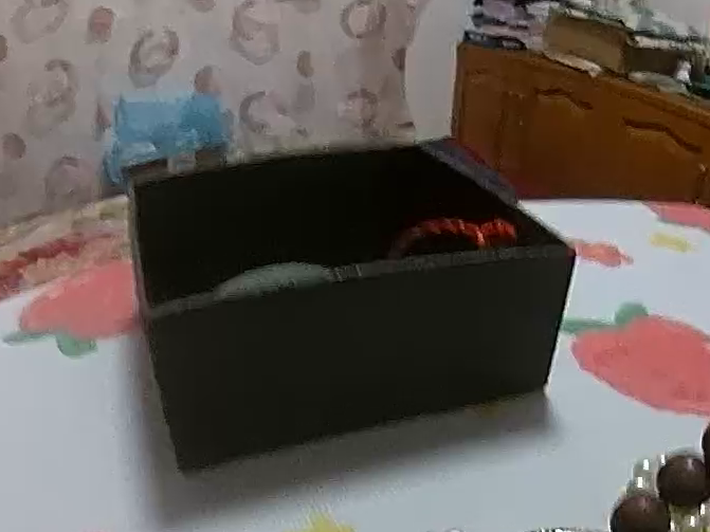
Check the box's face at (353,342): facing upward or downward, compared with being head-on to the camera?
Downward.
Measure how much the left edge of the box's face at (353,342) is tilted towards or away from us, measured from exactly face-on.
Towards us by 22°.
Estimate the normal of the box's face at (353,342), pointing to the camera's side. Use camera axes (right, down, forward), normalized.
x=0.32, y=0.42, z=-0.85
